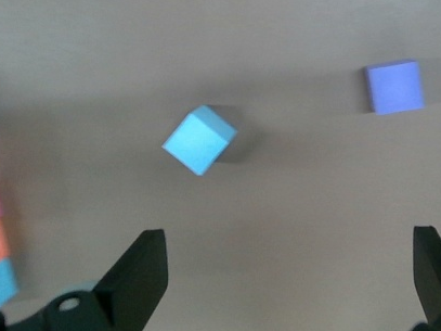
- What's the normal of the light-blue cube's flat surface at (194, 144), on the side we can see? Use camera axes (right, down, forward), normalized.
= [-0.23, 0.30, -0.93]
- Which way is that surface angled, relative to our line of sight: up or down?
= down
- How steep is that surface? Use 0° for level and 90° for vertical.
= 1°
